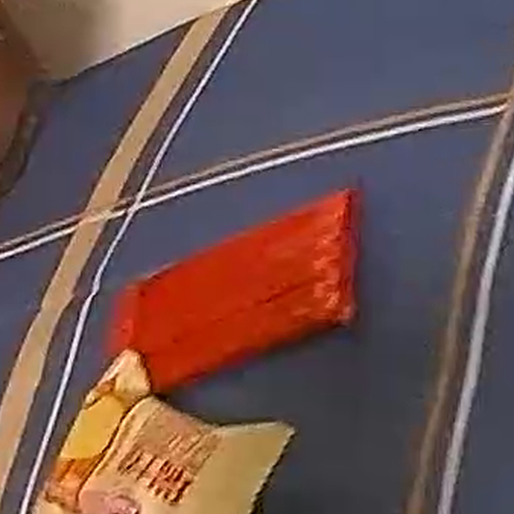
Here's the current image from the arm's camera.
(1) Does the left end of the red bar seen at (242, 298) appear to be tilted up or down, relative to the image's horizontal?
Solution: Down
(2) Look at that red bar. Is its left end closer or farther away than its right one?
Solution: Farther away
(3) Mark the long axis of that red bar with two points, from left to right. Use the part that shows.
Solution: (113, 363) and (375, 241)
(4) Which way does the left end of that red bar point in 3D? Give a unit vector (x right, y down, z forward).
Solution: x=-0.80, y=0.32, z=0.51
